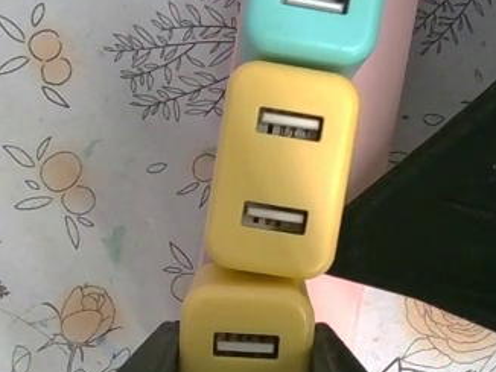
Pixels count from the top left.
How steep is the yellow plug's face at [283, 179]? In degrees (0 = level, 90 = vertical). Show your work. Normal (right, down, forward): (-0.06, 0.02, -1.00)
Up: (0.01, 0.01, -1.00)
Result: 4°.
